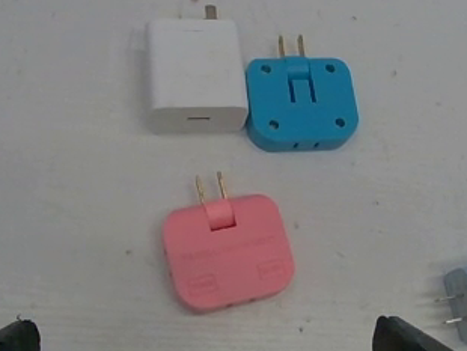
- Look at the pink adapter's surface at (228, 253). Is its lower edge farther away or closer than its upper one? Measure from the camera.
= Closer.
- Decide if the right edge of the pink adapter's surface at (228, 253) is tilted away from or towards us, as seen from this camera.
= Away.
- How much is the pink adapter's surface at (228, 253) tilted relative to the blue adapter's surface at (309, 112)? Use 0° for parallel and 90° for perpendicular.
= 1°.
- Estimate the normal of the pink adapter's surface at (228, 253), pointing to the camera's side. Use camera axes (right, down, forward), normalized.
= (0.16, -0.38, -0.91)
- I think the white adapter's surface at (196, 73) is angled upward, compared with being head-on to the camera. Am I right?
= Yep.
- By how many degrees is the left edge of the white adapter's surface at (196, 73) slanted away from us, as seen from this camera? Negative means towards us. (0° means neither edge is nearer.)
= -8
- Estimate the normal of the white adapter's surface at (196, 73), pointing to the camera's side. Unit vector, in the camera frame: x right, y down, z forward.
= (0.17, -0.37, -0.91)
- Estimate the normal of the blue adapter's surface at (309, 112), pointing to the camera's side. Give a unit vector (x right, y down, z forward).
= (0.16, -0.37, -0.91)
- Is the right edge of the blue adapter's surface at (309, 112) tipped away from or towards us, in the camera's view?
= Away.
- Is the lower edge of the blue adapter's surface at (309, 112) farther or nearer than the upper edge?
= Nearer.
